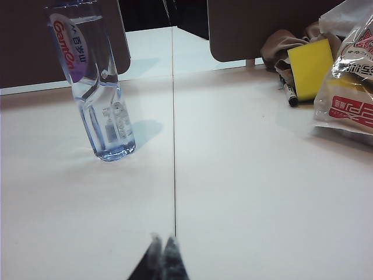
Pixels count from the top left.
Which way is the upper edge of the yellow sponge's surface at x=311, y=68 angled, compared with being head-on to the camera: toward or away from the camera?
away from the camera
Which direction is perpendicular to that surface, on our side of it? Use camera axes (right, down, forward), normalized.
x=-0.46, y=-0.23, z=-0.86
